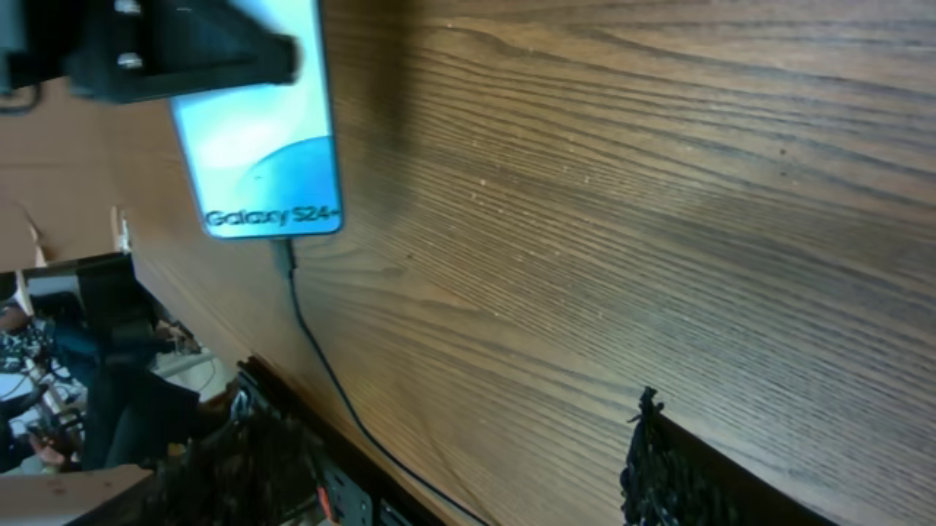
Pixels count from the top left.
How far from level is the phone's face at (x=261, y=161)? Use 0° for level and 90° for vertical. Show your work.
Normal (right, down, forward): (0.08, 0.51, -0.86)
Up: (-0.63, 0.24, -0.73)
Result: 45 deg.
